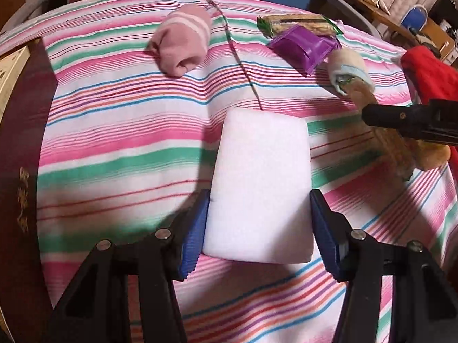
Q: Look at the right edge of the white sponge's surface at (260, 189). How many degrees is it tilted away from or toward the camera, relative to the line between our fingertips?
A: Away by 8°.
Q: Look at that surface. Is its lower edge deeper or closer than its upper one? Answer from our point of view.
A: Closer.
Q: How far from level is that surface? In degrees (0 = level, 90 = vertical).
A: 9°.
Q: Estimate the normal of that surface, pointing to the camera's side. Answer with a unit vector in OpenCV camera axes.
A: x=0.02, y=-0.36, z=-0.93
